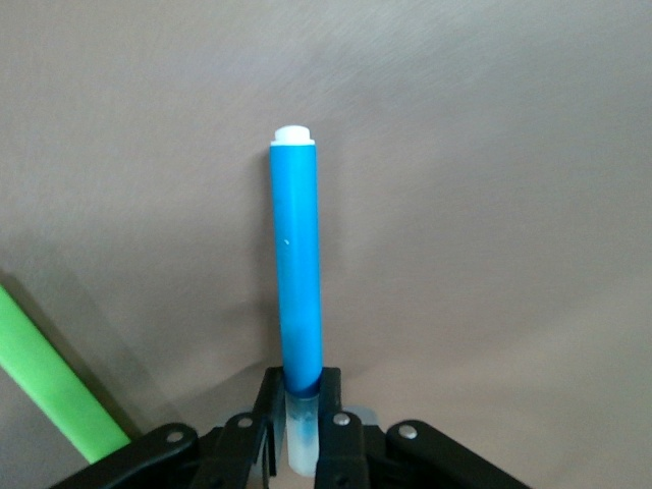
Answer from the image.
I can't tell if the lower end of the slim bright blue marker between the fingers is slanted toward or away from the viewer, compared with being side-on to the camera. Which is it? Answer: away
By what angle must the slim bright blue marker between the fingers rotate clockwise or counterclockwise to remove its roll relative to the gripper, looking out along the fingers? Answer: turn it CW by 1°
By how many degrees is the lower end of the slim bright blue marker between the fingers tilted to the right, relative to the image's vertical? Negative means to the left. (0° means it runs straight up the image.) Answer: 3
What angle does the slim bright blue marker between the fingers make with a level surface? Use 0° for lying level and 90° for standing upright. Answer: 1°
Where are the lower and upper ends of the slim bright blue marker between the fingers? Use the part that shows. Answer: (307, 475) and (290, 125)
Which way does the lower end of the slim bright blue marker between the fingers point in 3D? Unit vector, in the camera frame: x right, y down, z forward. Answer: x=0.03, y=0.98, z=0.21
